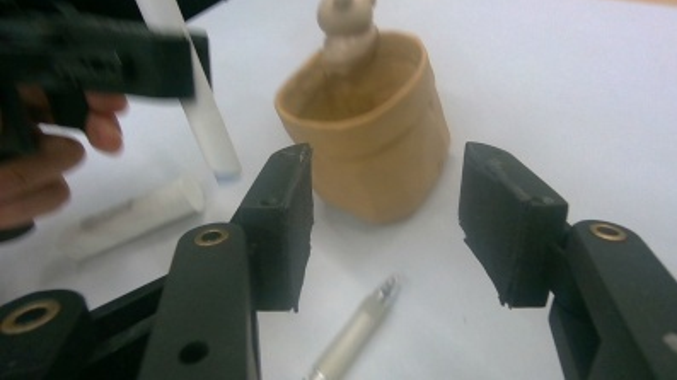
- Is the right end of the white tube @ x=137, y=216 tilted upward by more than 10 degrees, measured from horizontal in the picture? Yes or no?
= Yes
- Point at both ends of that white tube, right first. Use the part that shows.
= x=200, y=187 and x=61, y=250
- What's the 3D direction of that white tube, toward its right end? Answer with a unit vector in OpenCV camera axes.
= (0.91, -0.41, -0.04)
